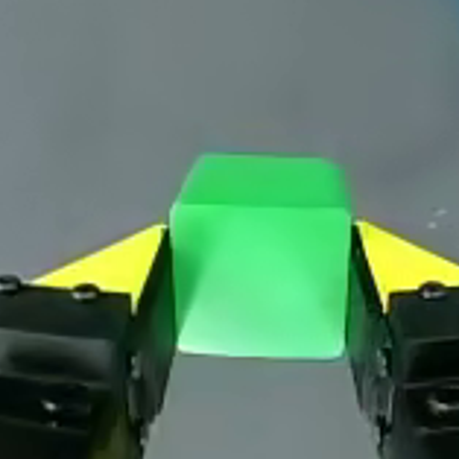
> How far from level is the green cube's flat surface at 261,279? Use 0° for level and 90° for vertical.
9°
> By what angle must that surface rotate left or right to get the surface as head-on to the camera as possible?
turn it right by 3°
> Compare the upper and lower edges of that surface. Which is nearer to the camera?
upper
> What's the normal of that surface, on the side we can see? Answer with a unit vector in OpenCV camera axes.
x=-0.10, y=0.39, z=-0.92
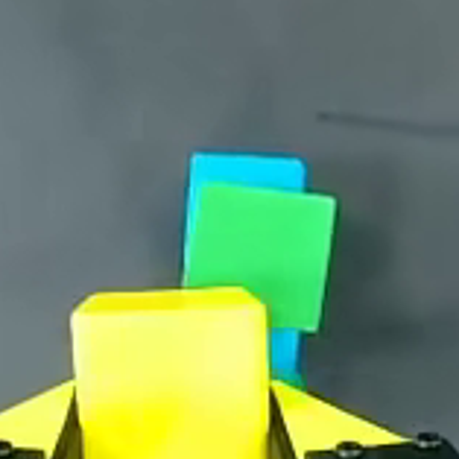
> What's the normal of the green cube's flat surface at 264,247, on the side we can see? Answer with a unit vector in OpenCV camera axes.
x=-0.01, y=0.00, z=-1.00
